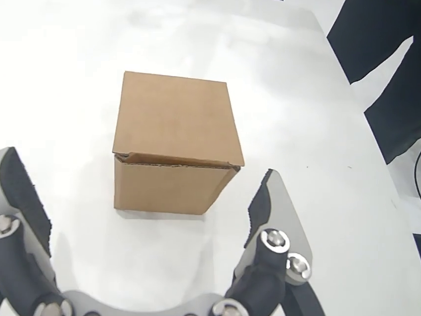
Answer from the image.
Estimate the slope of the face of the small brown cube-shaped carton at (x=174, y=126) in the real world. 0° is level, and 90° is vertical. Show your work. Normal (right, down, forward): (0.31, -0.54, -0.78)
Up: (0.31, -0.52, -0.80)
Result: 1 degree
